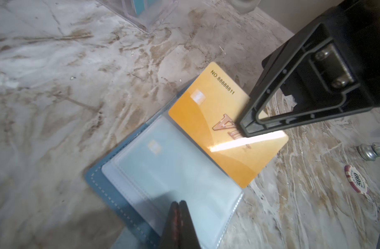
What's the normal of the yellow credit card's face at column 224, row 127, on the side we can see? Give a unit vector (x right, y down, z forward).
[0.06, -0.04, -1.00]

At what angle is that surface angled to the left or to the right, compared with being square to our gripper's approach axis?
2° left

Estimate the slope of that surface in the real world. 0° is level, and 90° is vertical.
33°

